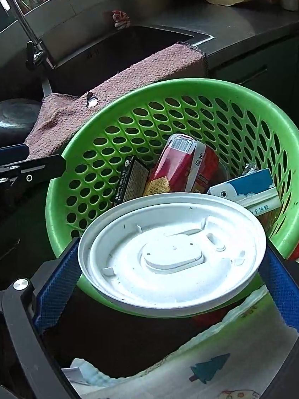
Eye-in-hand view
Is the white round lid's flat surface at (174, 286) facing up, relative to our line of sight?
Yes
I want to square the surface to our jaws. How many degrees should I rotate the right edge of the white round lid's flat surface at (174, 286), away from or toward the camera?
Turn it away from the camera by 6°
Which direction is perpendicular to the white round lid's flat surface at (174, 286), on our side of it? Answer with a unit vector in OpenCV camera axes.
(-0.15, -0.73, -0.66)
